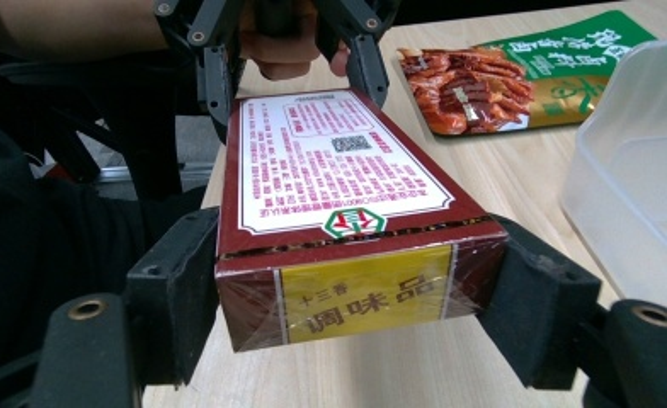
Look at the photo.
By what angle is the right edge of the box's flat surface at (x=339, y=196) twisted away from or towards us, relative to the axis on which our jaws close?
2° towards

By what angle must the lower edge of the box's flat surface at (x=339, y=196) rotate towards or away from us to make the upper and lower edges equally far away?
Turn it 54° away from us

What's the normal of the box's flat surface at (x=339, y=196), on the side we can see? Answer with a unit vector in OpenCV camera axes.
[0.02, -0.80, -0.60]

